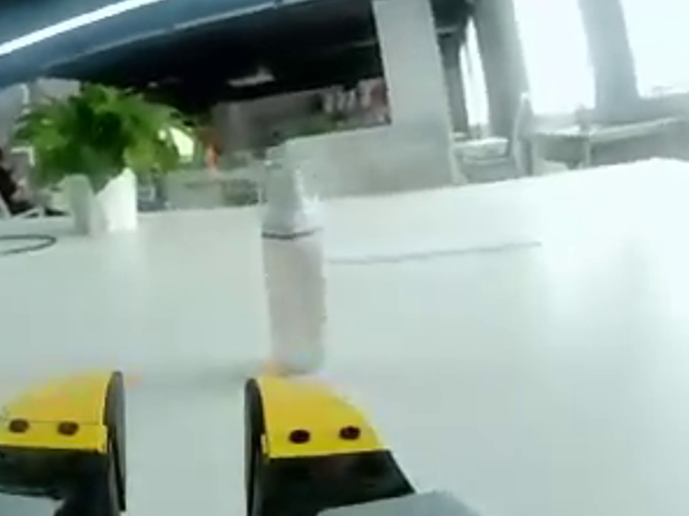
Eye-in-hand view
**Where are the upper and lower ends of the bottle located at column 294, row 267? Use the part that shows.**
column 283, row 160 and column 301, row 373

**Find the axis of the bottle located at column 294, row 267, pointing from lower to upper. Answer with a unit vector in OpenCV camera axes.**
(-0.08, -0.97, -0.22)

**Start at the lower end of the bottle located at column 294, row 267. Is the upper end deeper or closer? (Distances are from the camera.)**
closer

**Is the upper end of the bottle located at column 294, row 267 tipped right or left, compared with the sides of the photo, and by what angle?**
5° left

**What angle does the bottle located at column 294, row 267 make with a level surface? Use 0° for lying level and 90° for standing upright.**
89°

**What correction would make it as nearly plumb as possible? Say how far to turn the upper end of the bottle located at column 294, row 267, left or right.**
turn it 1° left

